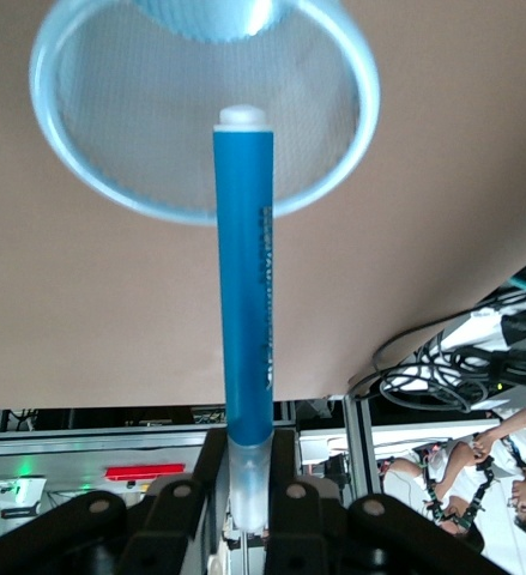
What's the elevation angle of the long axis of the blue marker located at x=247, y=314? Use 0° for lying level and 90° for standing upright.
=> 41°
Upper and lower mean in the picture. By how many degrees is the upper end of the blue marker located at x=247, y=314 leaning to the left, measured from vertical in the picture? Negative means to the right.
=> 1
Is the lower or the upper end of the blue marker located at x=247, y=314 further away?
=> Lower
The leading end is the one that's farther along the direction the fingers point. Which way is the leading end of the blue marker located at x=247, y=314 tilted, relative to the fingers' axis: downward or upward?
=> Down
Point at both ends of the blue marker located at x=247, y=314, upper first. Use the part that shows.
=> x=244, y=107 and x=250, y=531
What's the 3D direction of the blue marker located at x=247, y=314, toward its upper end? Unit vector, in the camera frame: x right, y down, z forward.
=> x=0.00, y=-0.92, z=-0.39
